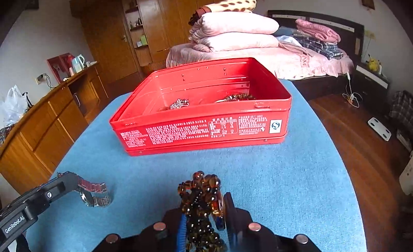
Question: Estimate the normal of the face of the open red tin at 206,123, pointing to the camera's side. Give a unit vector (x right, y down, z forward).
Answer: x=-0.03, y=0.59, z=-0.81

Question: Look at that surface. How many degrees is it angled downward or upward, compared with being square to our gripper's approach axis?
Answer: down by 33 degrees

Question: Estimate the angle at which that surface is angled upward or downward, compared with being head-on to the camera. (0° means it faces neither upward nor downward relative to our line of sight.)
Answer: down by 35 degrees

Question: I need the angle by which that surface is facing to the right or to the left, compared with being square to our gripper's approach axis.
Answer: left by 2 degrees

